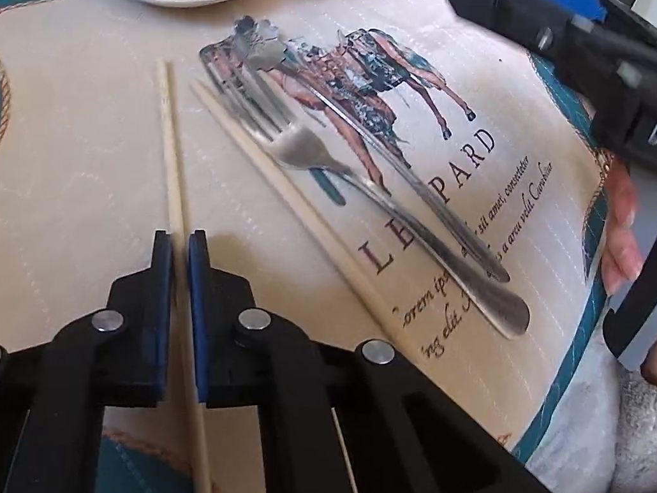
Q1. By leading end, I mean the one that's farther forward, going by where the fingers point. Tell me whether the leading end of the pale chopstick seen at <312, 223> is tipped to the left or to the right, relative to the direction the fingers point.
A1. left

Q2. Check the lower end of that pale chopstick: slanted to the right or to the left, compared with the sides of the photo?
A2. right

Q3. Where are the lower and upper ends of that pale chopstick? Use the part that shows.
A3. <422, 366> and <193, 82>

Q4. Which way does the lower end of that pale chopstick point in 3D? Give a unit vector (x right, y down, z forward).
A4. [0.63, 0.77, -0.04]

